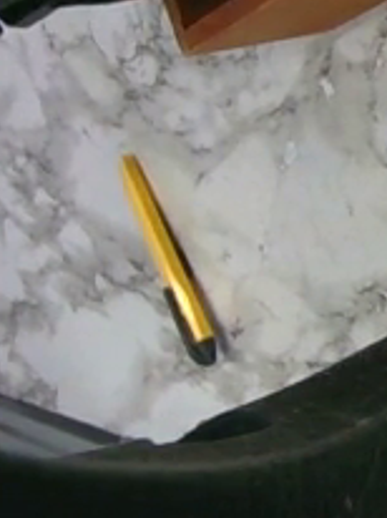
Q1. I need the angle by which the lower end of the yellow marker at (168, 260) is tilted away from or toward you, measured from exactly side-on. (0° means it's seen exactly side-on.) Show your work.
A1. Ends: lower (212, 363); upper (124, 156)
Axis, upper to lower (right, down, forward): x=0.35, y=0.88, z=-0.32
Result: toward by 19 degrees

